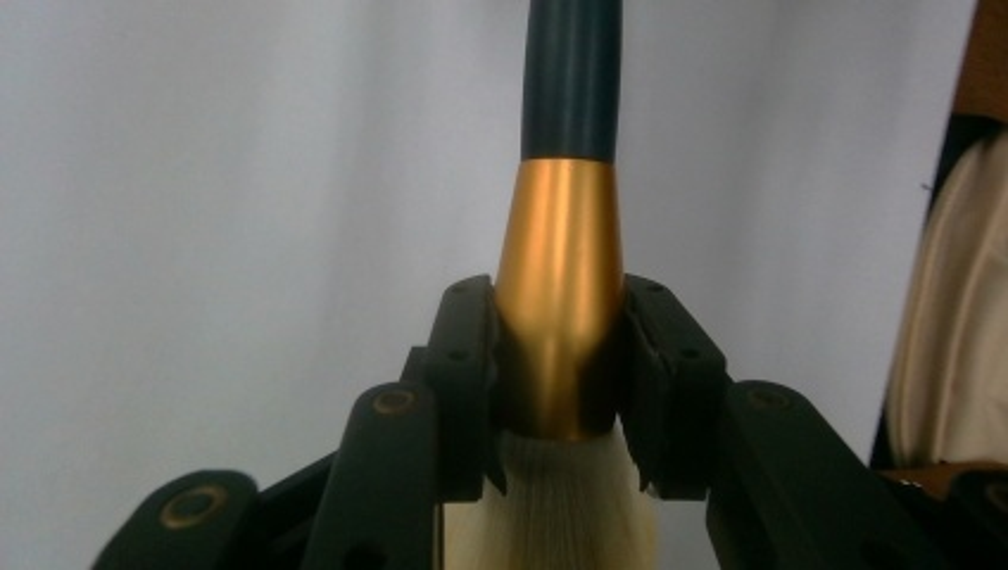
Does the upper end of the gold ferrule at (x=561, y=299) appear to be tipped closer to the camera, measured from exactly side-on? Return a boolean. True
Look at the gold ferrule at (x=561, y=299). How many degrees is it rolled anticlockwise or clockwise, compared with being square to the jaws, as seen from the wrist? Clockwise by 3°
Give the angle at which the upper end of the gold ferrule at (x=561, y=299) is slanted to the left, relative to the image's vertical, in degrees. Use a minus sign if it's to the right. -3
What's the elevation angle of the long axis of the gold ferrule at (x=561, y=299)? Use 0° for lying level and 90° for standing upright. 11°
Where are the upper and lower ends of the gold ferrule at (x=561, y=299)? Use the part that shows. (x=569, y=161) and (x=552, y=439)
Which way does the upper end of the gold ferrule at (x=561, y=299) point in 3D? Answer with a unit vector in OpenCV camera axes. (0.04, -0.99, -0.14)
